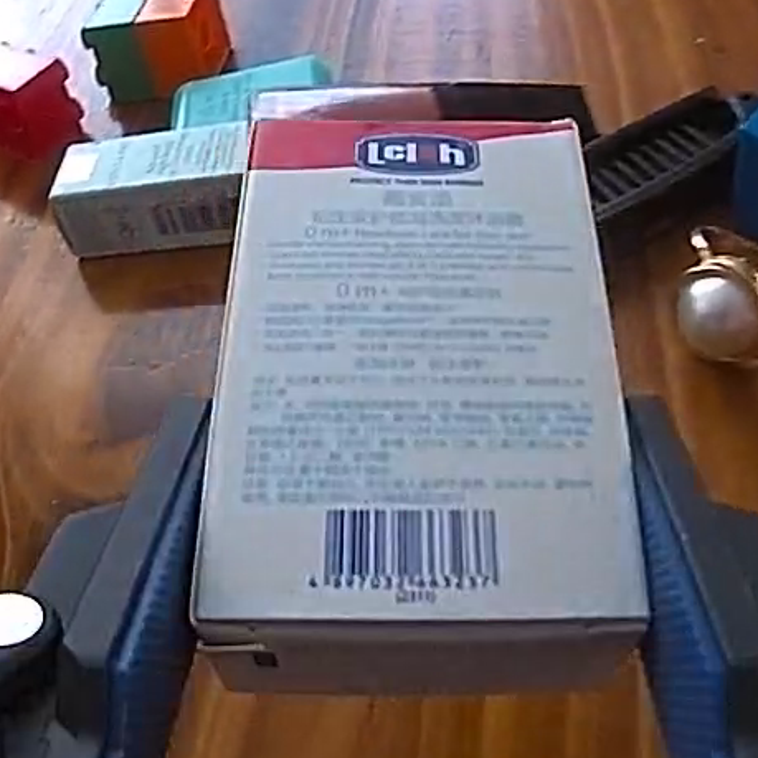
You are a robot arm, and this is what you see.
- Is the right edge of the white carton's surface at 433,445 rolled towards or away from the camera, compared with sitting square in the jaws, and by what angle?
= 1 deg towards the camera
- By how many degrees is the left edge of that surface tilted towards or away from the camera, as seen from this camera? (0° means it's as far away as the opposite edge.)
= 0 deg
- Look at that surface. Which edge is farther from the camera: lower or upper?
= The upper edge
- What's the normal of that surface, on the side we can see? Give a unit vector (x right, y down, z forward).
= (-0.04, -0.52, -0.85)
